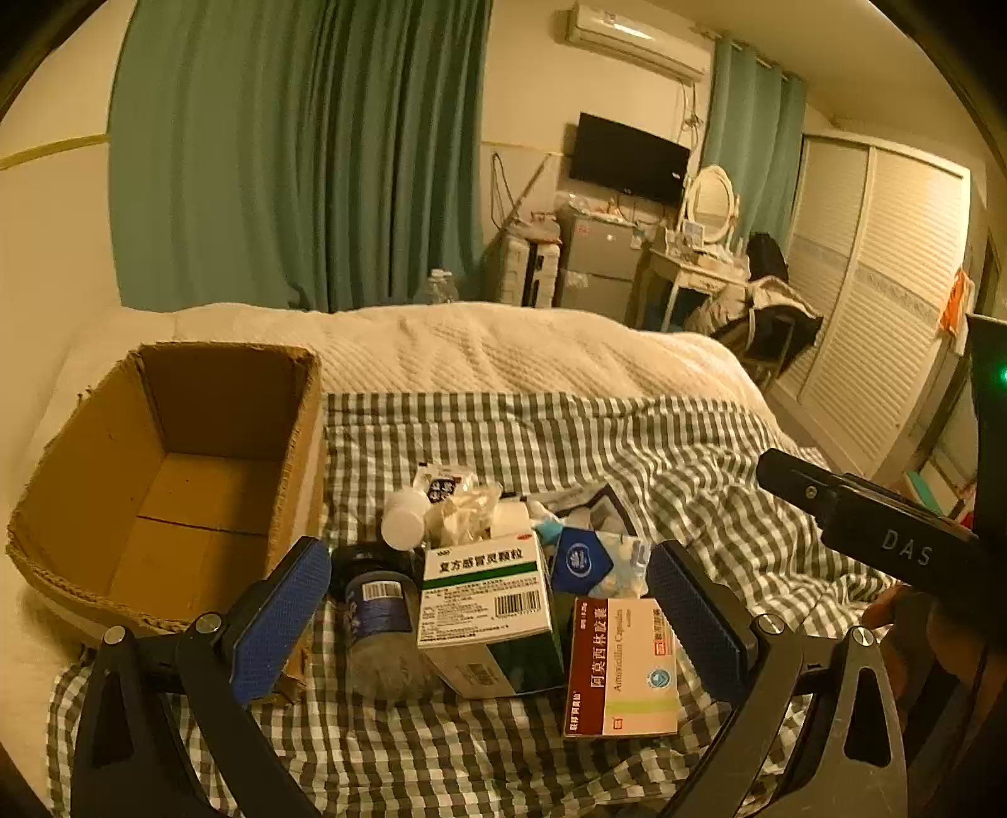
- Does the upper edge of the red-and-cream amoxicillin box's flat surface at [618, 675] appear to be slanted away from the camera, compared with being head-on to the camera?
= yes
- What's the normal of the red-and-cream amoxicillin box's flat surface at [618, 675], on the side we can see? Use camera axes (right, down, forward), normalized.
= [-0.04, -0.83, -0.56]
